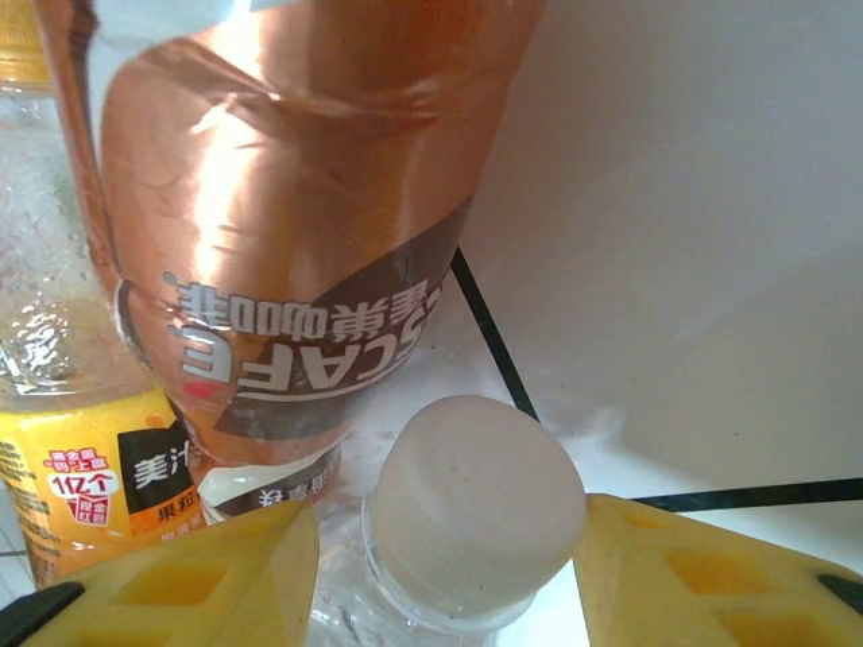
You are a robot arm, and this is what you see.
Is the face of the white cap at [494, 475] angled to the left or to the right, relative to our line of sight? to the right
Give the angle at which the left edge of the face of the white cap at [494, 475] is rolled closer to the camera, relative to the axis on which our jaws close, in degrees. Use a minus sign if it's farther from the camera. 11
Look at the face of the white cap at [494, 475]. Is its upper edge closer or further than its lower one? further
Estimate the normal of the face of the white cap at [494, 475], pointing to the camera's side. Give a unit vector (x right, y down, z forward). x=0.17, y=-0.64, z=-0.74
